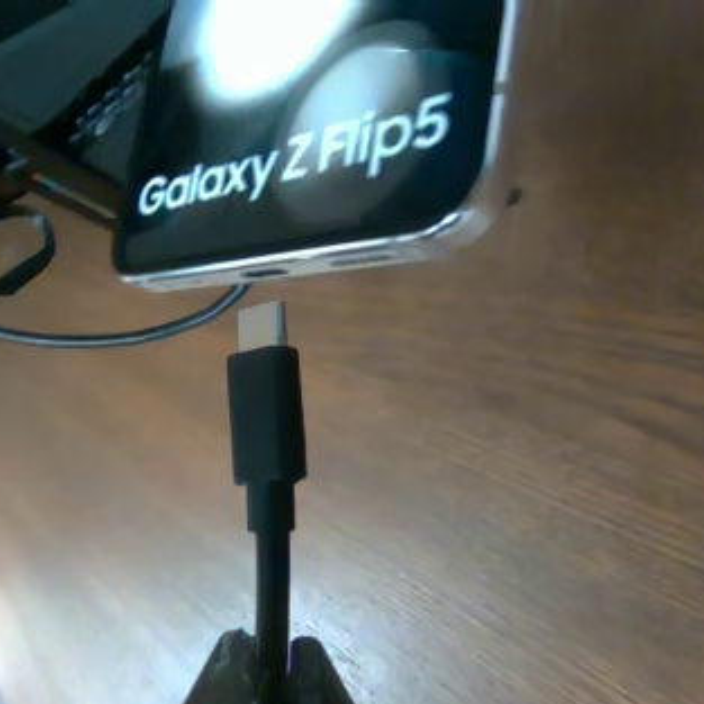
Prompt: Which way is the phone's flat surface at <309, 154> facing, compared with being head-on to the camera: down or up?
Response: Up.

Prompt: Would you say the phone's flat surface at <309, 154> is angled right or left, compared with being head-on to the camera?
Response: Left.

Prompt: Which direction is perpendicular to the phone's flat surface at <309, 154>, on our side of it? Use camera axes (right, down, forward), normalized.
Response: [-0.57, -0.25, -0.78]

